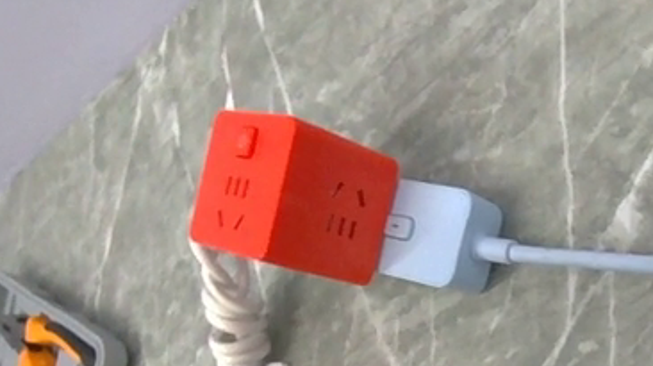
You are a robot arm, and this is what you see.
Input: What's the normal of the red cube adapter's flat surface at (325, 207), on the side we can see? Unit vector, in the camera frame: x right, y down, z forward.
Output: (0.58, 0.11, -0.81)
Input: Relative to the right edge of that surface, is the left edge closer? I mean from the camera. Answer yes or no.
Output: yes
